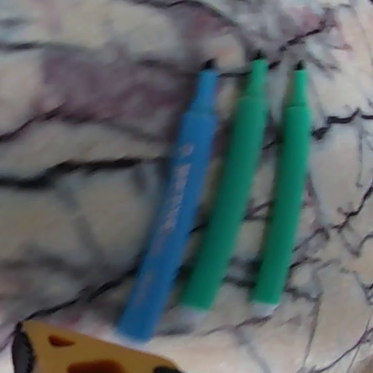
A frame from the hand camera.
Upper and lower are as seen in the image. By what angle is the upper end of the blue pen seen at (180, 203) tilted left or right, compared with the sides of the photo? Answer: 16° right
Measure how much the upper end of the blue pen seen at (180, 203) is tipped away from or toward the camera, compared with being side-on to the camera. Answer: 7° away from the camera
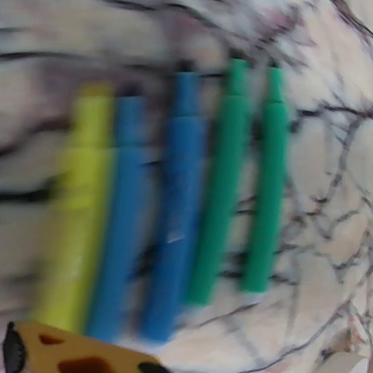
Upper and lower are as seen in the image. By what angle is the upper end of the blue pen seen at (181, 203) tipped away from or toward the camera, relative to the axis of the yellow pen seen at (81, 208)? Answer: 1° away from the camera
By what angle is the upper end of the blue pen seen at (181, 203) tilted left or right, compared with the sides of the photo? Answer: 7° right
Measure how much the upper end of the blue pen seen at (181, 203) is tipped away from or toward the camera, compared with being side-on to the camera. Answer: 4° away from the camera
